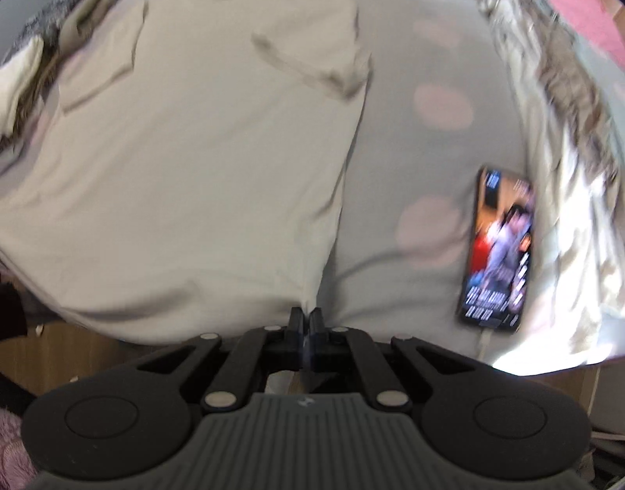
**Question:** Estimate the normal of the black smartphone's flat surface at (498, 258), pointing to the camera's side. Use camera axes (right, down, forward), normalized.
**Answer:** x=-0.08, y=-0.20, z=-0.98

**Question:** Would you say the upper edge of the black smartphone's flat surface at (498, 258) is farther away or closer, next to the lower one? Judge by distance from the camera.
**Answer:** Farther away

